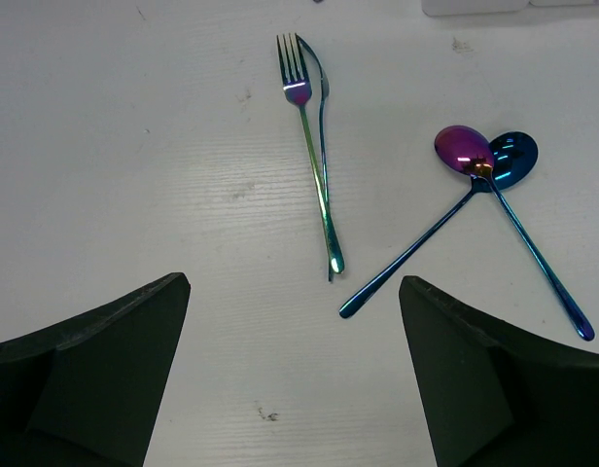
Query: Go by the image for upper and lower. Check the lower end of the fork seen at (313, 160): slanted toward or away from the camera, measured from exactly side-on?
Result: Toward.
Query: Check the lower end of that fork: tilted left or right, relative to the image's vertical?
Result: Right.
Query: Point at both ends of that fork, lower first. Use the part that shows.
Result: (339, 274) and (284, 34)
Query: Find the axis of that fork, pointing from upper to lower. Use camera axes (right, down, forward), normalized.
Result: x=0.21, y=0.97, z=-0.15
